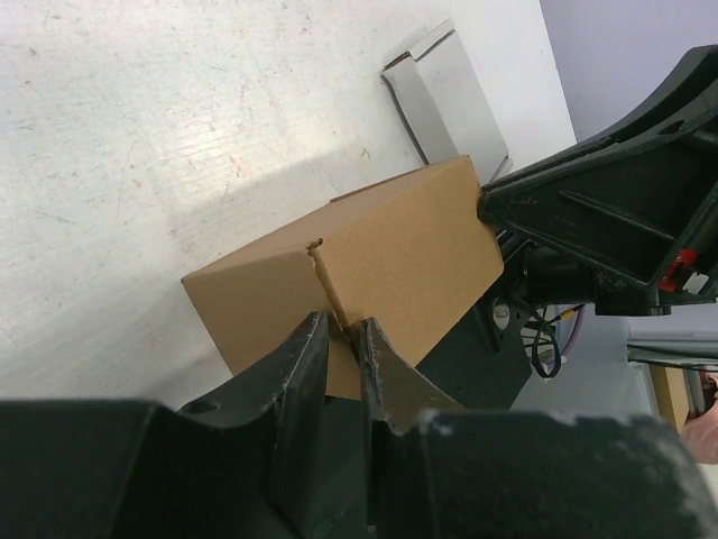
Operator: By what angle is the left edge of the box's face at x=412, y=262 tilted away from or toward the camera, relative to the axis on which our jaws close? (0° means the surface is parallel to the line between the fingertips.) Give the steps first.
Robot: Normal (right, down, forward): [0.68, -0.11, -0.73]
Line between the fingertips: [1.00, 0.01, -0.01]
Result: Toward by 43°.
